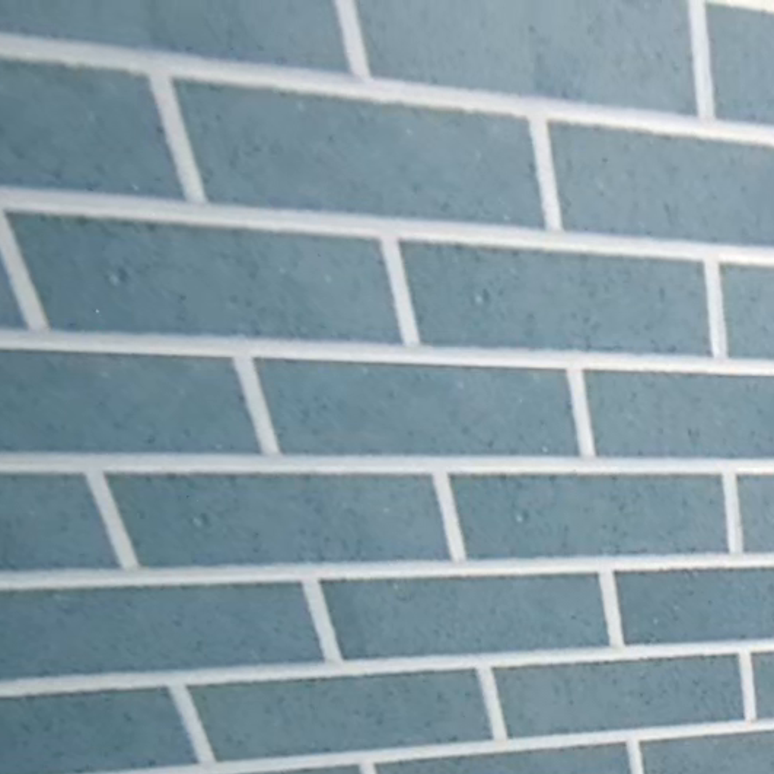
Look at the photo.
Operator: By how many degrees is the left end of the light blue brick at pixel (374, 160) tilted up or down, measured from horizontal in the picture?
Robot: up by 5°
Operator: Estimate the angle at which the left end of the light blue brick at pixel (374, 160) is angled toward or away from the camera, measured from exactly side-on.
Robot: away from the camera by 7°
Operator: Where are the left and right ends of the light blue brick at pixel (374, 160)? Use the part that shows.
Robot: (191, 144) and (535, 174)
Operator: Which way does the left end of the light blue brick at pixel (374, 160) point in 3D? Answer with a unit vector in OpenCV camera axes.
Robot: [-0.98, 0.11, 0.15]
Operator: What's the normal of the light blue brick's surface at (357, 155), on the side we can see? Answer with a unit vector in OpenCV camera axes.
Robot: [-0.13, 0.12, -0.98]
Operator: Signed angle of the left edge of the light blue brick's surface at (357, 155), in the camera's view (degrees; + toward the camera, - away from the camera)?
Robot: -8
